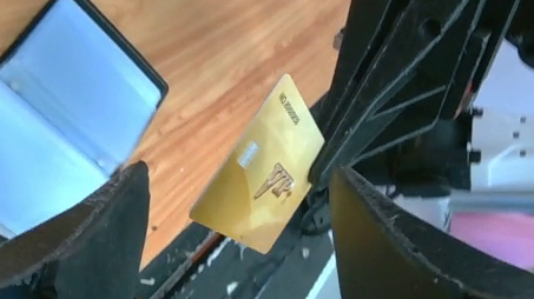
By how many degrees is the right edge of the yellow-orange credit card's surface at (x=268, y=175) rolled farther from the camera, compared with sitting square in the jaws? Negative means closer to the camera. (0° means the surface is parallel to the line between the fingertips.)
49

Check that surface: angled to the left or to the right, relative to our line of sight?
right

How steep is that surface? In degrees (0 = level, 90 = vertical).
26°

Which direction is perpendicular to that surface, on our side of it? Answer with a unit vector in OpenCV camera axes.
x=0.78, y=0.38, z=-0.50

